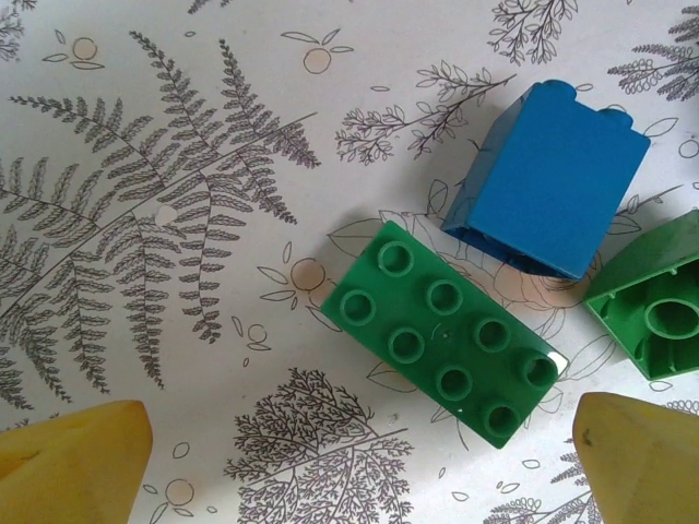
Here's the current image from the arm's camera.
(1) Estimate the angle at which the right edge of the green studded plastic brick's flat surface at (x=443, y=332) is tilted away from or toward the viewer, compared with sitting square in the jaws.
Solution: 1° away
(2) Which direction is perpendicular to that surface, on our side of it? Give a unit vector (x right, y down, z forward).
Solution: [-0.01, 0.01, -1.00]
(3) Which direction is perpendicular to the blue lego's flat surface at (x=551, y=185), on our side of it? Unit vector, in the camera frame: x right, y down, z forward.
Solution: [-0.01, 0.03, -1.00]
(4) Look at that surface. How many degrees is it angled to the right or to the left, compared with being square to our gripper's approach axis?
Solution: 1° right
